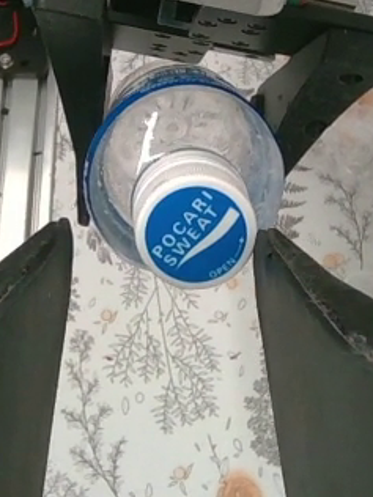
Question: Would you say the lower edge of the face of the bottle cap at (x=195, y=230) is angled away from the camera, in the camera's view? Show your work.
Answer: Normal (right, down, forward): [0.07, 0.39, -0.92]
Result: yes

